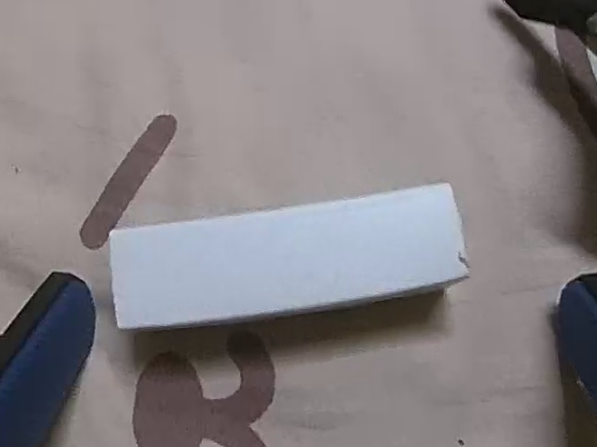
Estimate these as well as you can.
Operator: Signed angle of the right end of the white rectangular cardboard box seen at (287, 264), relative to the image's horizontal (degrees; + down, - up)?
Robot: -8
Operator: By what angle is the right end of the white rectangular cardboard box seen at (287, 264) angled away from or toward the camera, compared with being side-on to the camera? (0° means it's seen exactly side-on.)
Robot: Away by 1°.
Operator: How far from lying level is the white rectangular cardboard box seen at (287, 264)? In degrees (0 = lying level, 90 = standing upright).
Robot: 7°.
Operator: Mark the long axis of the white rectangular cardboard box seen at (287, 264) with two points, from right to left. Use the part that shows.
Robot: (464, 233) and (110, 285)
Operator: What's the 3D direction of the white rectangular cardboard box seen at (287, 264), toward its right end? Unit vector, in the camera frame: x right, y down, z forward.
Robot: [0.99, -0.15, 0.04]
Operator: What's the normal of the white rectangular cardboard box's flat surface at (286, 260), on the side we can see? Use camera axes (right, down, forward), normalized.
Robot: [0.01, -0.23, -0.97]
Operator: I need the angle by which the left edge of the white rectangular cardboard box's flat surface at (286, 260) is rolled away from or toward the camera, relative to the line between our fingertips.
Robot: Toward by 2°.
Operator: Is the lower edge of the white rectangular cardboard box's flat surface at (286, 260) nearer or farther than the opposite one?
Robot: Nearer.
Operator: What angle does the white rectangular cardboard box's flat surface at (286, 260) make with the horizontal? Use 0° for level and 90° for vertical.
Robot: 11°.
